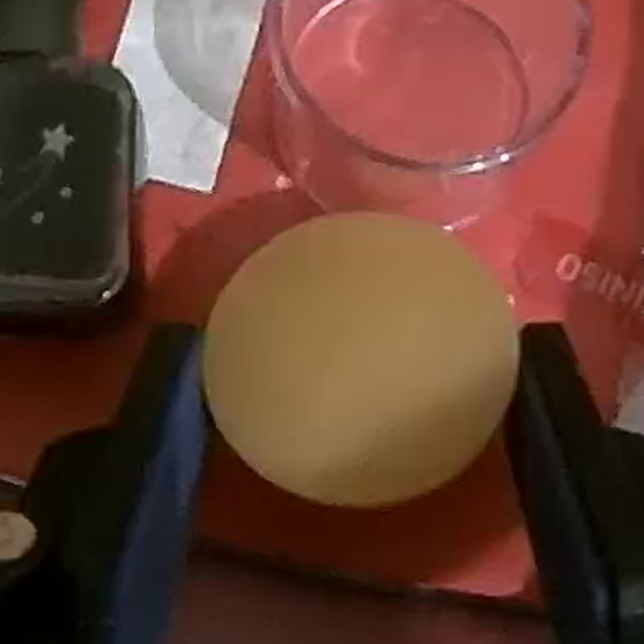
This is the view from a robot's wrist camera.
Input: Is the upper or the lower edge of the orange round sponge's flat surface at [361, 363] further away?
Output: Upper
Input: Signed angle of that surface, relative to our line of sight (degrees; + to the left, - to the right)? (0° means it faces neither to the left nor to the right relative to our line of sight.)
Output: 1
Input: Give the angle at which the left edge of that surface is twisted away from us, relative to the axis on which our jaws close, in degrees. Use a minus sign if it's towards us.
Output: 2
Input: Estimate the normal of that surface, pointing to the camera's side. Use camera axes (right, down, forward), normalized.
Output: [-0.06, -0.24, -0.97]
